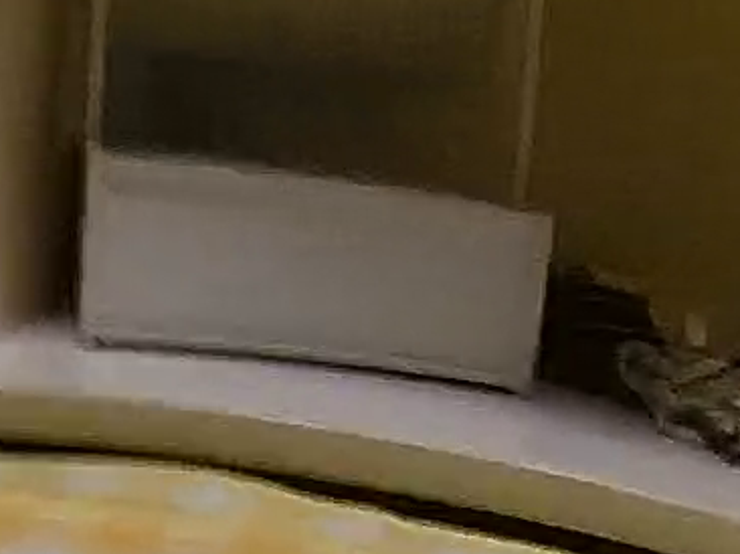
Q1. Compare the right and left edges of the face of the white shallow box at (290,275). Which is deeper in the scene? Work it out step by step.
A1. Normal (right, down, forward): [0.19, 0.08, -0.98]
Result: right

